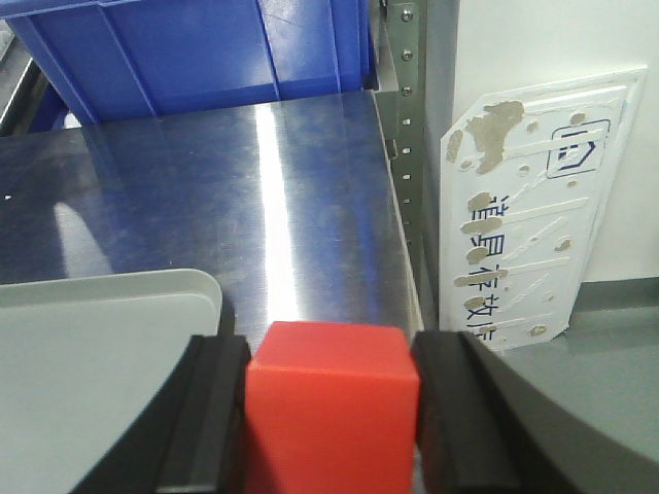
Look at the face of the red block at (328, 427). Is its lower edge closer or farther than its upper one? Farther
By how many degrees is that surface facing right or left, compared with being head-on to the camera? 1° right
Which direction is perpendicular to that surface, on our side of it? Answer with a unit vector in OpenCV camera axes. (0.01, 0.21, -0.98)
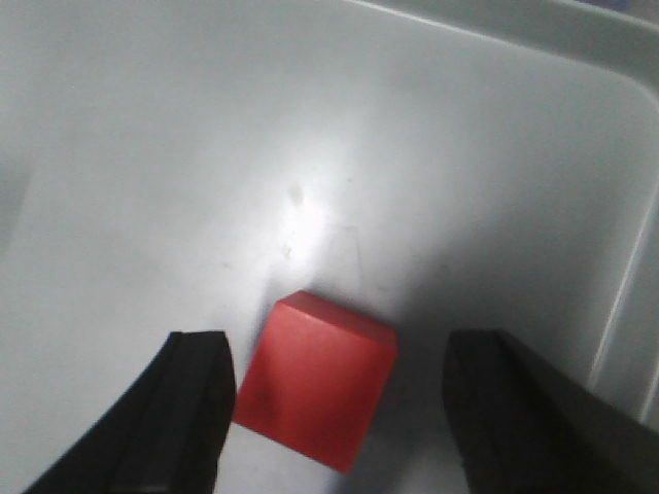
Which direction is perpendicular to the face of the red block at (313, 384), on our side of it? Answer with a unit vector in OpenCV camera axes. (-0.12, -0.06, -0.99)
